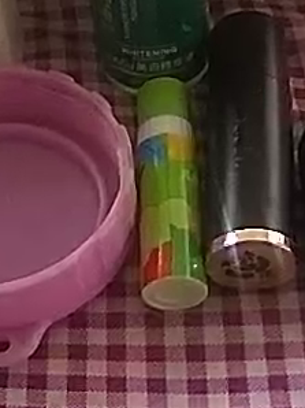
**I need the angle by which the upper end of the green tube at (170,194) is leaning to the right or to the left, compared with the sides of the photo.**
left by 2 deg

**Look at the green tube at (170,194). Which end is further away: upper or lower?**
upper

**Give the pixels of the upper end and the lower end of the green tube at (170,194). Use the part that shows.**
(165,77) and (175,311)

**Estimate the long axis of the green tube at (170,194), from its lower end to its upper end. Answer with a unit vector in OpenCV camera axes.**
(-0.02, -0.80, 0.59)

